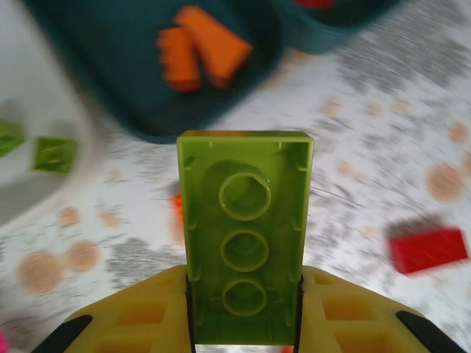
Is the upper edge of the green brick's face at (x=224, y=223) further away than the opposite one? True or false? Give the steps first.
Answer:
Normal (right, down, forward): x=-0.01, y=0.25, z=-0.97
Result: False
